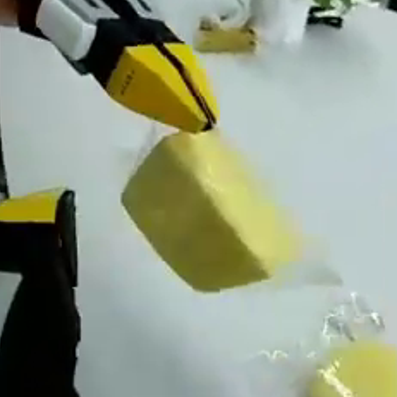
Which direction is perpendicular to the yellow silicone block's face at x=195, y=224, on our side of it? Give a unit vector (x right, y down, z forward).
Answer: (-0.60, 0.31, -0.74)
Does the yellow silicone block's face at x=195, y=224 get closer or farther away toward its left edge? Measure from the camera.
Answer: farther away
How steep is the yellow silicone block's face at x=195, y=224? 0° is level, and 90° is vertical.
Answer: 69°
